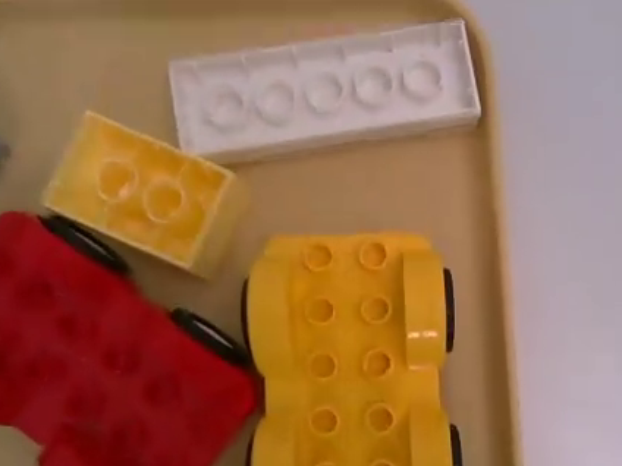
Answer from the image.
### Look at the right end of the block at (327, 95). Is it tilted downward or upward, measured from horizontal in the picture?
Up

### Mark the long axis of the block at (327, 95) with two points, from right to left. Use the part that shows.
(477, 66) and (174, 125)

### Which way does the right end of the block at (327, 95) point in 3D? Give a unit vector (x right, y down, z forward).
x=0.97, y=-0.21, z=-0.10

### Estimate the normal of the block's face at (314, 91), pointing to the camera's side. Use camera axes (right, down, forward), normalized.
x=-0.15, y=-0.24, z=-0.96

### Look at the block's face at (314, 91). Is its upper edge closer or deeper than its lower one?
Deeper

